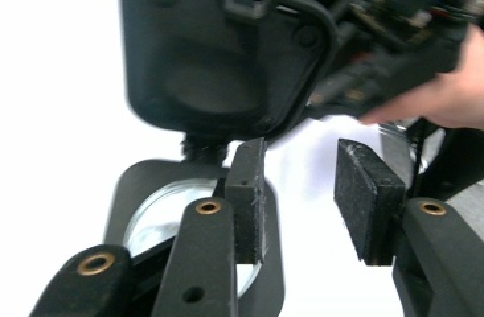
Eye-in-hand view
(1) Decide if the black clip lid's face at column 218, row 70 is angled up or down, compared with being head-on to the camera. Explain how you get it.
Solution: Normal (right, down, forward): (0.03, 0.81, -0.59)
Result: down
